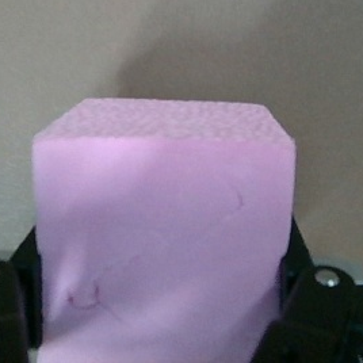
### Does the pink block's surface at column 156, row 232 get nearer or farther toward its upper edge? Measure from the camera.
nearer

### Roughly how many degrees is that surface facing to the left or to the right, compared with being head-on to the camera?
4 deg left

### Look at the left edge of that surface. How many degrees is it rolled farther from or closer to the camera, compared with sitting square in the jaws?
1 deg closer

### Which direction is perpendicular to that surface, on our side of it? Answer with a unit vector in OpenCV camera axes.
(-0.03, 0.30, -0.95)

